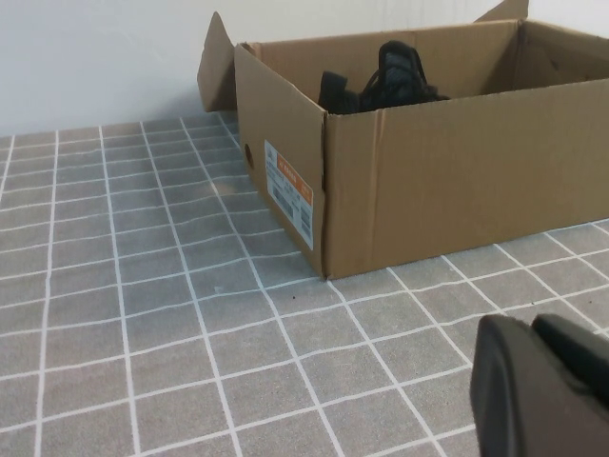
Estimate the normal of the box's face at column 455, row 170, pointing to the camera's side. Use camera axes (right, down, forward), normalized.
[0.35, 0.51, -0.78]
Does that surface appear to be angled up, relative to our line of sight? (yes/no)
No.
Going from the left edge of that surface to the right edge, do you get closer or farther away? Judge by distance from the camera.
Farther away.
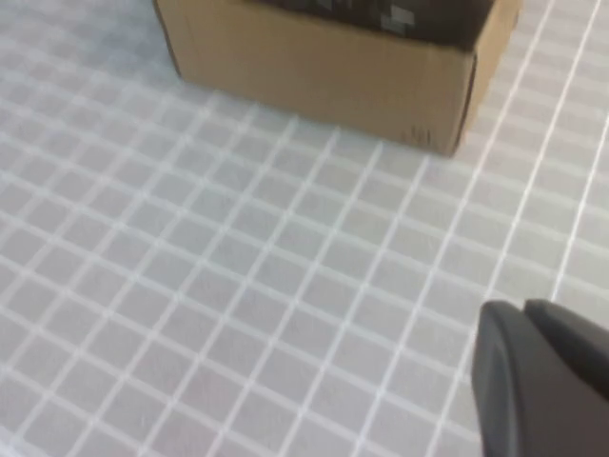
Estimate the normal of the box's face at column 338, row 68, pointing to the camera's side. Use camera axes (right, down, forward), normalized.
[-0.41, 0.80, -0.44]
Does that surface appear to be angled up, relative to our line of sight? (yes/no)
No.
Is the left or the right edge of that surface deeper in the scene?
The left edge.
